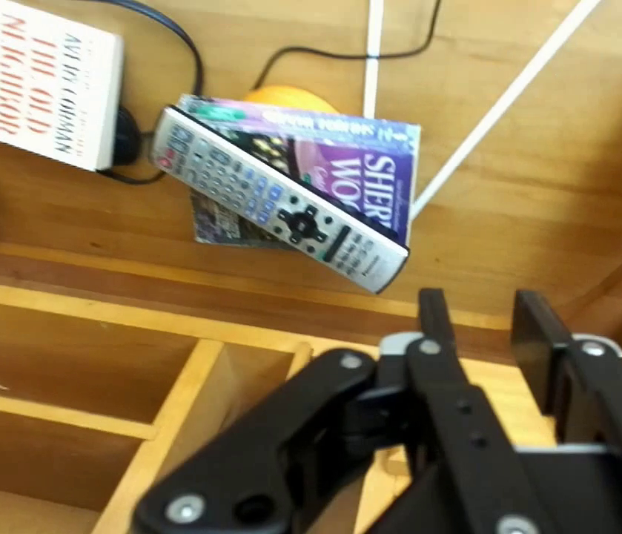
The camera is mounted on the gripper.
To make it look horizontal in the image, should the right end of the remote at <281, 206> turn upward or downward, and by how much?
Turn it 31 degrees up.
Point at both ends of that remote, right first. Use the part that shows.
<398, 274> and <152, 129>
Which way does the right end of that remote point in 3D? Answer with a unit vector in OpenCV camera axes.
[0.86, 0.50, 0.07]
